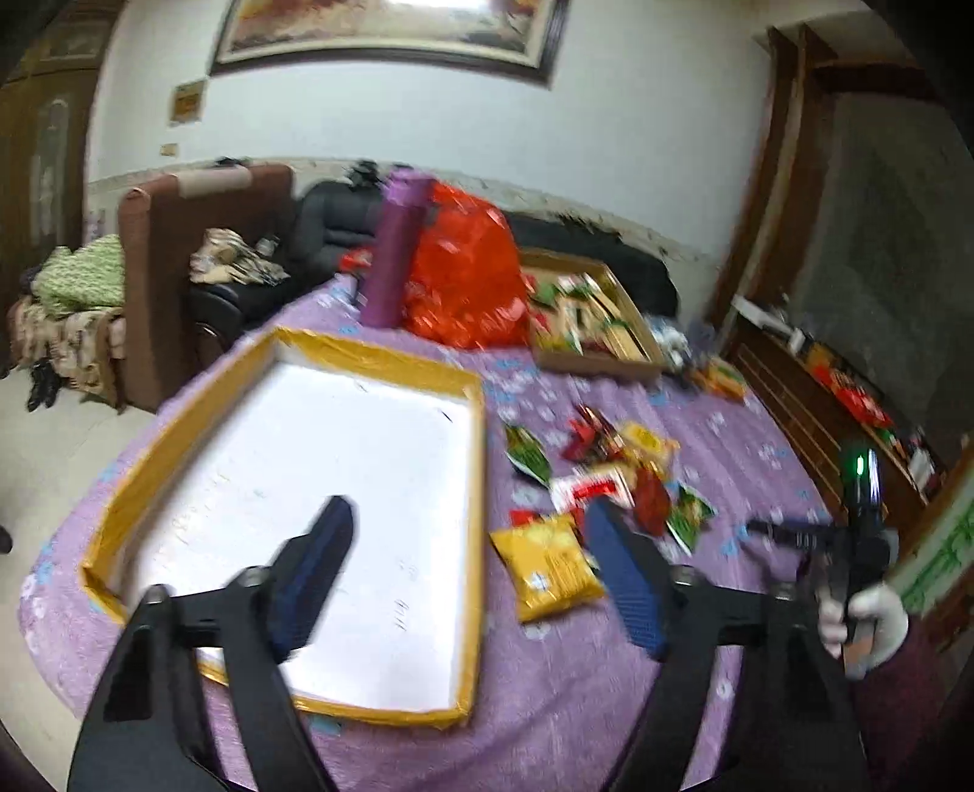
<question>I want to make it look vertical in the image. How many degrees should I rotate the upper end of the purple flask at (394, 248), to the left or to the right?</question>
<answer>turn it 14 deg left</answer>
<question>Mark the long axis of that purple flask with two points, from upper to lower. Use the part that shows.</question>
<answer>(415, 169) and (376, 328)</answer>
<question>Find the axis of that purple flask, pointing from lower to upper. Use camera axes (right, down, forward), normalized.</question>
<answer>[0.28, -0.88, -0.38]</answer>
